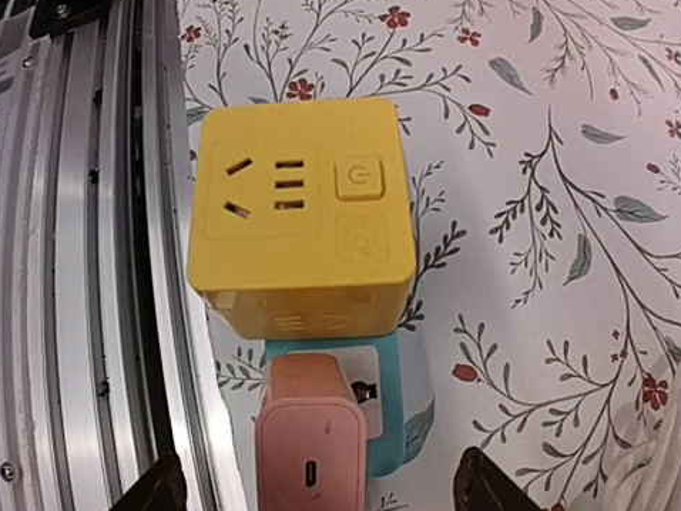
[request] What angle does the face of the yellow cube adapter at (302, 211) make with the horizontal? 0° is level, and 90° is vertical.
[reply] 3 deg
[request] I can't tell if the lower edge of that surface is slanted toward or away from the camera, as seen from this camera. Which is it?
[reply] toward the camera
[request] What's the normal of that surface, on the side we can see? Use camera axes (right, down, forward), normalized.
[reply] (-0.03, -0.36, -0.93)
